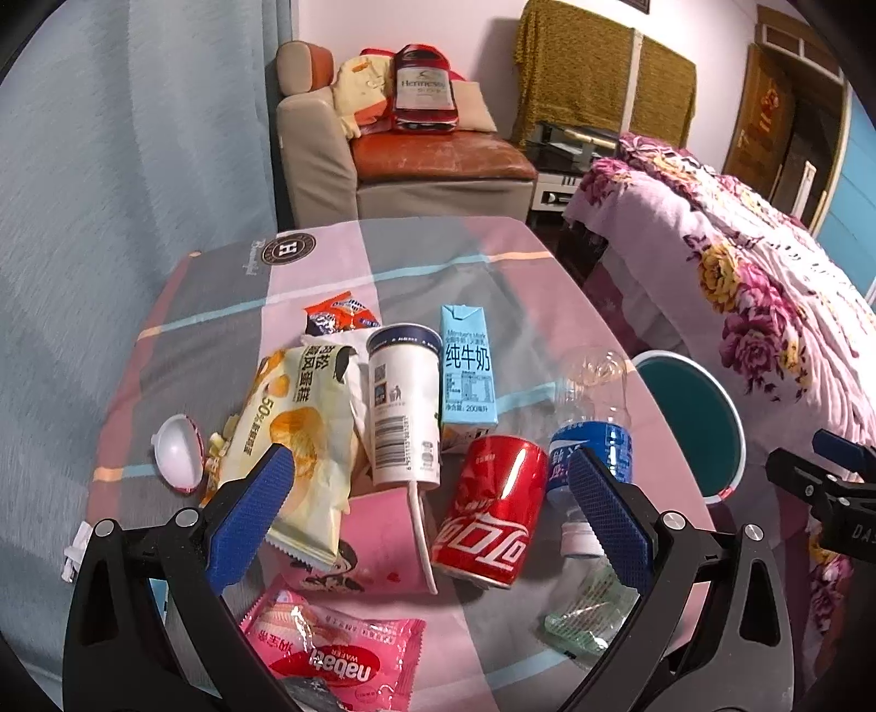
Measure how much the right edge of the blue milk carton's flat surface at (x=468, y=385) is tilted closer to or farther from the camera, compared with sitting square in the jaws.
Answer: 4° farther
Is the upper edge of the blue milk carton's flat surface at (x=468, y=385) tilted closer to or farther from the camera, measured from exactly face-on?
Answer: farther
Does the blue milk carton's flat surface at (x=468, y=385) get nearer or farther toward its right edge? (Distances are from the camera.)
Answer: farther
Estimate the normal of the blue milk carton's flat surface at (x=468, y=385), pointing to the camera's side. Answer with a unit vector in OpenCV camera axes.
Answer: x=0.11, y=-0.64, z=-0.76
